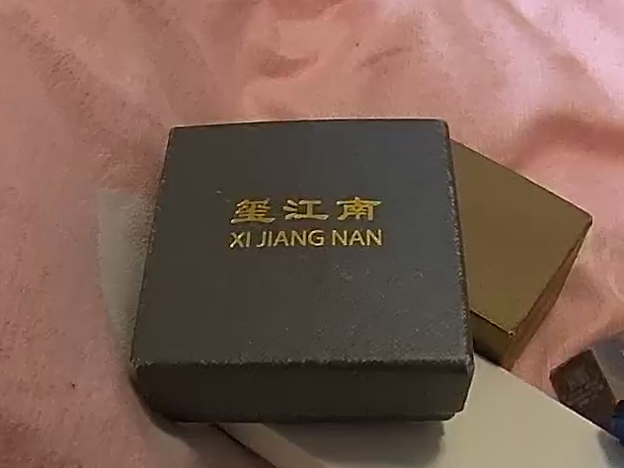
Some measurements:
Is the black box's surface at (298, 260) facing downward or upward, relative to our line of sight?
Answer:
Up
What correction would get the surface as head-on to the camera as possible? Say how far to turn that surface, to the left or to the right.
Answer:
Turn it right by 3°
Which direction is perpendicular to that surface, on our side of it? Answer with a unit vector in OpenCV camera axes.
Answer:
[-0.03, -0.61, -0.80]
